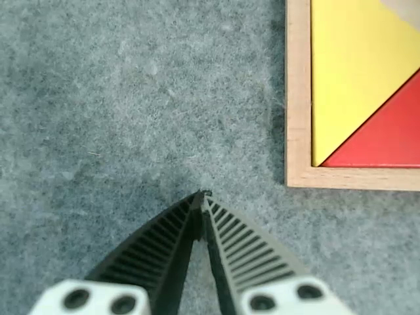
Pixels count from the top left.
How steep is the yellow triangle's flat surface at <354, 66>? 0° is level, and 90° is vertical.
2°
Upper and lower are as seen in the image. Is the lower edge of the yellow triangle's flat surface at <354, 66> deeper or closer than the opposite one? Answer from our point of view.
Closer
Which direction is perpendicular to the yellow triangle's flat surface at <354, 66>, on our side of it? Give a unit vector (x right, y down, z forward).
x=-0.16, y=-0.10, z=-0.98
